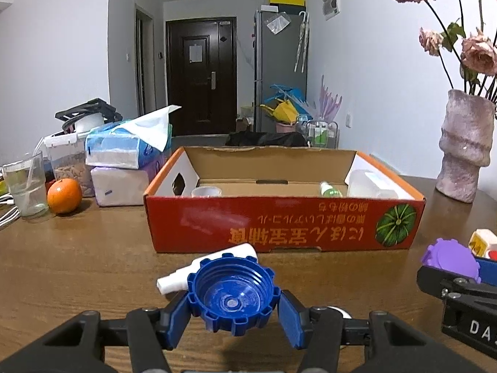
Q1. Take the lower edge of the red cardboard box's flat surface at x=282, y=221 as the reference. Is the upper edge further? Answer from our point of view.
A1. no

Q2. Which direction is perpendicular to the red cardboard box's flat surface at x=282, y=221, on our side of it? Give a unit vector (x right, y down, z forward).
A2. x=0.05, y=0.39, z=-0.92

